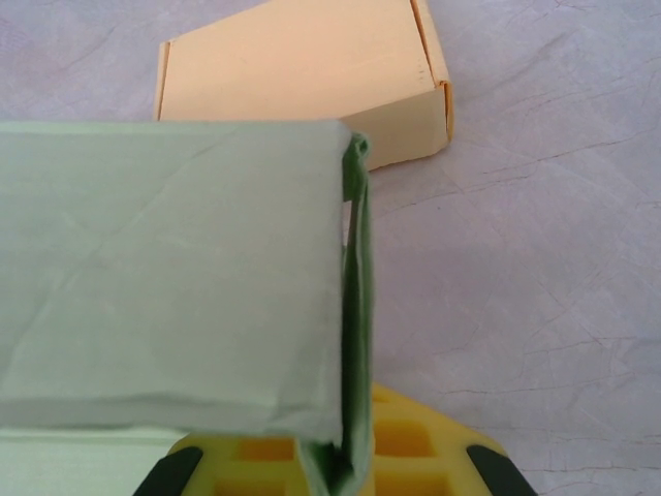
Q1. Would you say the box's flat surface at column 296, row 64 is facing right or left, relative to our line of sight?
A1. left

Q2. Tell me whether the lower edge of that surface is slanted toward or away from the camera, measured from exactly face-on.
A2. toward

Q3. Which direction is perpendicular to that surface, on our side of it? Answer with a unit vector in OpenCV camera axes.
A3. x=-0.30, y=-0.38, z=-0.87

